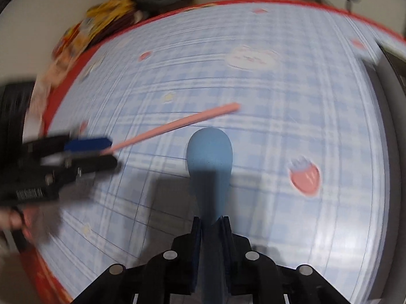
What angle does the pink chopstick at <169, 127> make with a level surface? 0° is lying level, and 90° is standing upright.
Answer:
0°
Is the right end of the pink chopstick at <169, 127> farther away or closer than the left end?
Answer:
Closer
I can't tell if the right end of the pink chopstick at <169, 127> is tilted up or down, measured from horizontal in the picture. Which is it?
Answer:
Up
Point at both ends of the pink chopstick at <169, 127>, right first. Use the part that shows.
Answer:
<240, 106> and <102, 154>
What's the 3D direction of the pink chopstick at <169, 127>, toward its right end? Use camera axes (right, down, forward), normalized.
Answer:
[0.94, -0.25, -0.23]
